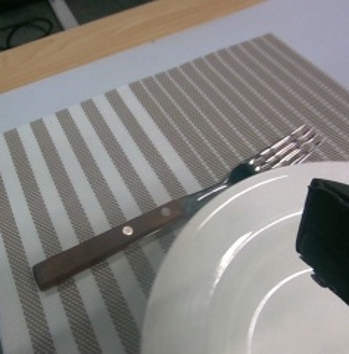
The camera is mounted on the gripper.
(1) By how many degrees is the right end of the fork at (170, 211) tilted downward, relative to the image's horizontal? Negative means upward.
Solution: -27
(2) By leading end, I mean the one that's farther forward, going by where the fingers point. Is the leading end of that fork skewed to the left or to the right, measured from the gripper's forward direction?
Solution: right
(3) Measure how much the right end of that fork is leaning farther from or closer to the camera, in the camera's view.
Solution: farther by 26 degrees
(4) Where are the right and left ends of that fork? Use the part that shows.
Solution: (318, 134) and (36, 281)
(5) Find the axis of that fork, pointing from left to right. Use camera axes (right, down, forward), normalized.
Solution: (0.82, -0.41, 0.41)
